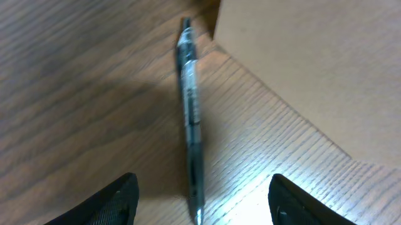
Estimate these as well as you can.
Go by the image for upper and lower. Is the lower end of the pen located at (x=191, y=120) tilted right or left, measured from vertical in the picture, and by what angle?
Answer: Right by 4°.
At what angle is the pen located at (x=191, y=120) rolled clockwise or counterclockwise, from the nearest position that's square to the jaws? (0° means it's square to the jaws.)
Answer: Counterclockwise by 6°.
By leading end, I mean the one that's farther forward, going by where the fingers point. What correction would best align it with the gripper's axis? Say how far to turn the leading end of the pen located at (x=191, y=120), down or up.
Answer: Turn it down by 59°.
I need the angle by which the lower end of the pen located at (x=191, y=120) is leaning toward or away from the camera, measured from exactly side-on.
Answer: Toward the camera by 4°.
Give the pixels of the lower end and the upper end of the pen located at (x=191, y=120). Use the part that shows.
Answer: (x=199, y=224) and (x=183, y=18)
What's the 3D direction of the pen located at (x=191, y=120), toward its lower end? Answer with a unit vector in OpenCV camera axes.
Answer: (0.08, 0.99, -0.08)
